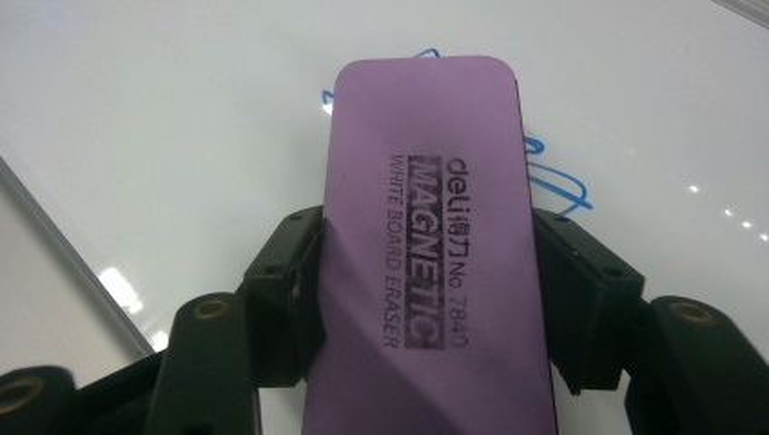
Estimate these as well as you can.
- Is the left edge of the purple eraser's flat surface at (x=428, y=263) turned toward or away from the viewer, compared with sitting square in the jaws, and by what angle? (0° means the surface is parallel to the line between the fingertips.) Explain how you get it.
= Normal (right, down, forward): x=-0.07, y=-0.28, z=-0.96
Line between the fingertips: x=1.00, y=0.01, z=0.01
Result: away by 5 degrees
